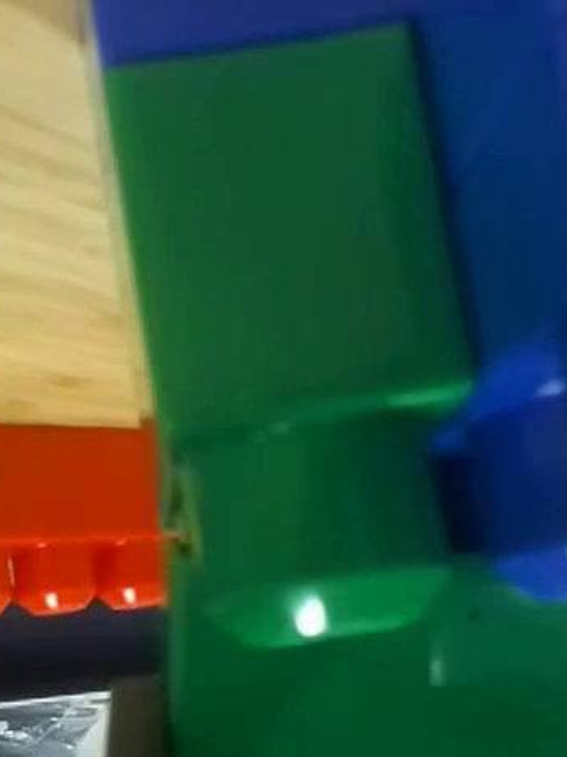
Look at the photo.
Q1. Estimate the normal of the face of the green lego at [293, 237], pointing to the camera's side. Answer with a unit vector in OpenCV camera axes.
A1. [-0.01, -0.18, -0.98]

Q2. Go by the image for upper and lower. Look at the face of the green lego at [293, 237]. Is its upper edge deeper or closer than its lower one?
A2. deeper

